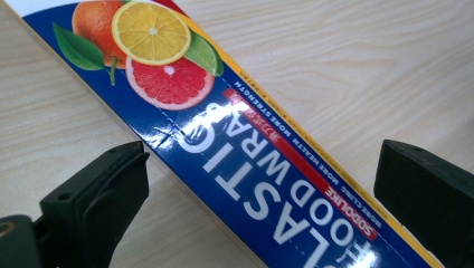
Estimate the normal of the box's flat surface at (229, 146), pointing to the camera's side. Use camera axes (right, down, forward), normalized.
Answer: (0.23, -0.29, -0.93)
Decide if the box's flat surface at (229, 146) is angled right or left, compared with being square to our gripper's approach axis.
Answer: Right.
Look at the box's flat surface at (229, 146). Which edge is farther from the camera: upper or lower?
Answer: The upper edge.
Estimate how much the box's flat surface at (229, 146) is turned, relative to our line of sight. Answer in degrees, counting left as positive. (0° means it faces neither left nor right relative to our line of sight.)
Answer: -12
